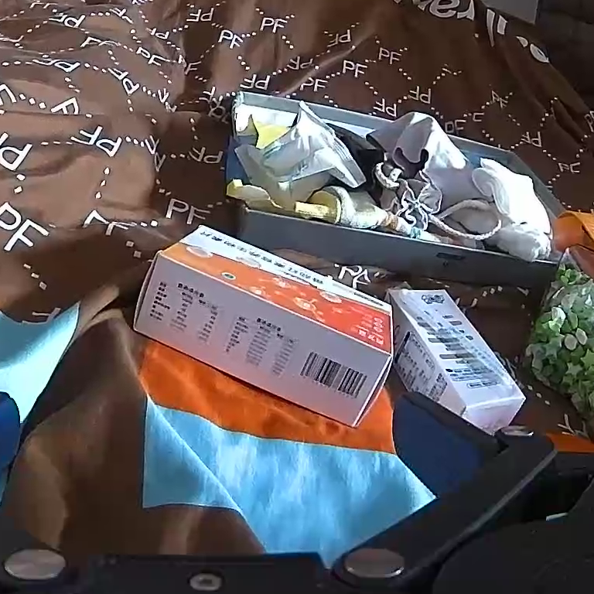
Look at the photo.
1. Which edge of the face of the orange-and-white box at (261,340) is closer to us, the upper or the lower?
upper
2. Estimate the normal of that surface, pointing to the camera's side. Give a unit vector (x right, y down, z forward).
x=-0.12, y=0.27, z=-0.95
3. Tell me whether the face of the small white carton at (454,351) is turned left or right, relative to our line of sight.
right
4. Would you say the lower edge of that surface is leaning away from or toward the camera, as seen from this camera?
toward
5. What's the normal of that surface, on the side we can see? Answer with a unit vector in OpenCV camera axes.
x=0.25, y=-0.79, z=-0.56
